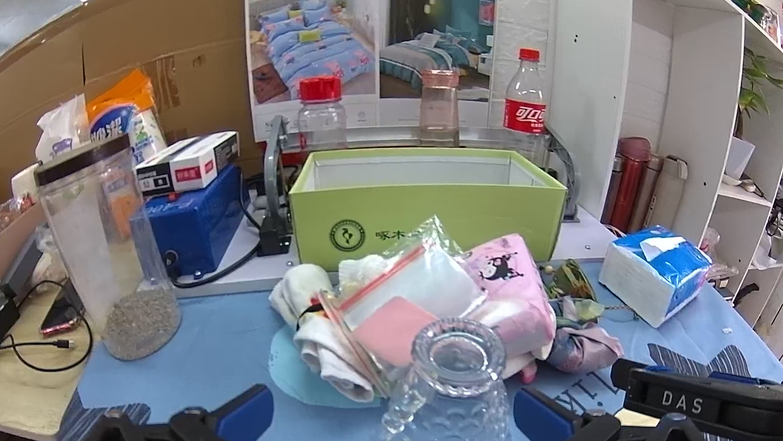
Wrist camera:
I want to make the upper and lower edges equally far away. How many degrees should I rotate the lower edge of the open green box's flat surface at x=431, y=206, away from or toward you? Turn it 22 degrees toward me.
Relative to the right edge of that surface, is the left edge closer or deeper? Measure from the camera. Closer.
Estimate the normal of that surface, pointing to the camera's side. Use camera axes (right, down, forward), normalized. (0.07, 0.41, -0.91)
